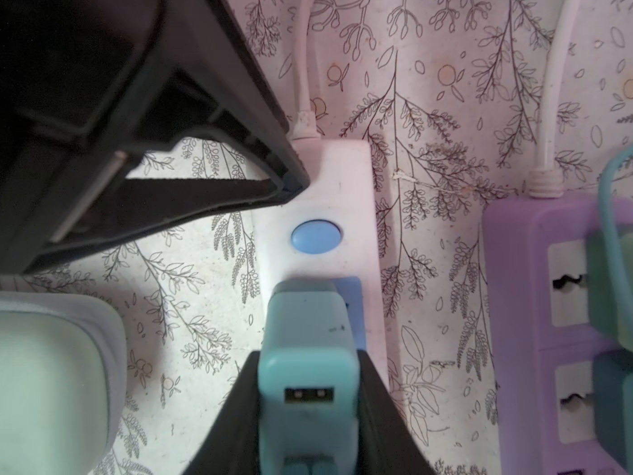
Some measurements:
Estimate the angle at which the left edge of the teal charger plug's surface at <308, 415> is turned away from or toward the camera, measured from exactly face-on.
2° toward.
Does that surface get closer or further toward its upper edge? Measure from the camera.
Closer.
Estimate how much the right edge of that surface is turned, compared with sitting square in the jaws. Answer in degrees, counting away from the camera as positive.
1
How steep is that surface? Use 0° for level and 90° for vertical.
2°.
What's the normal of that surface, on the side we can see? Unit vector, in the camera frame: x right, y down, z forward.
[0.05, 0.18, -0.98]
